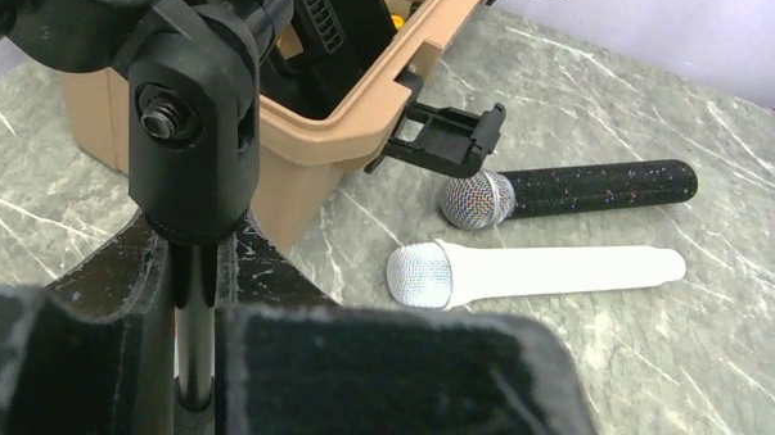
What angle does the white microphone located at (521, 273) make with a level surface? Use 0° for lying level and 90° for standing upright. 7°.
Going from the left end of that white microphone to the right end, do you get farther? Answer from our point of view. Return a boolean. True
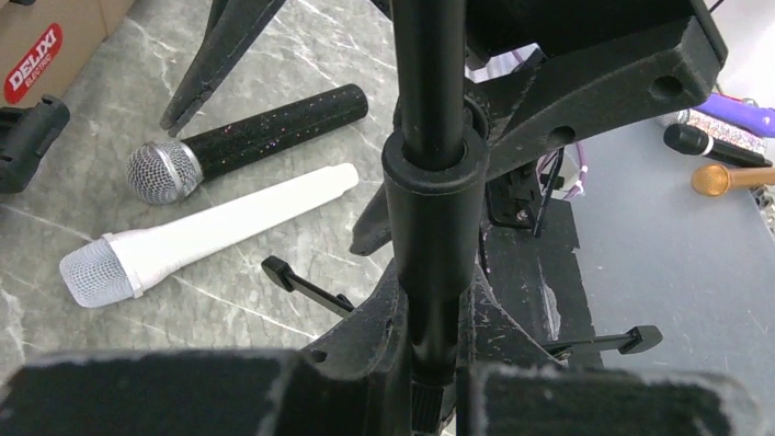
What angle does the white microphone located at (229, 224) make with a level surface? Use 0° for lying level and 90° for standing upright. 7°.
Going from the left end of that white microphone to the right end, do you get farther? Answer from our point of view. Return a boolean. True
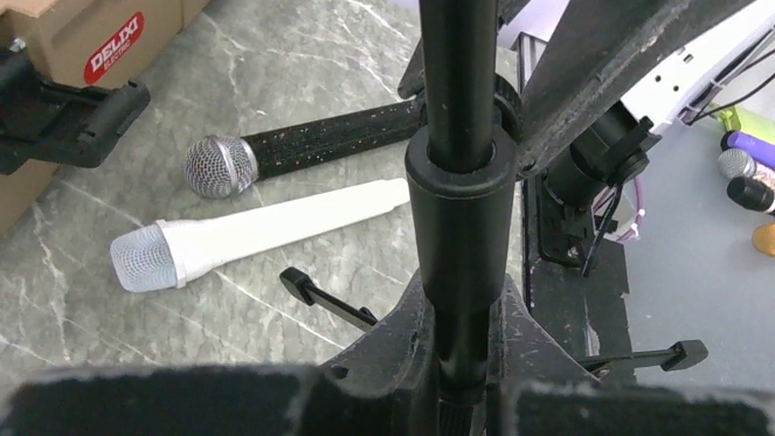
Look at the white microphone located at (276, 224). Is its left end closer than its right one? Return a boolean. True
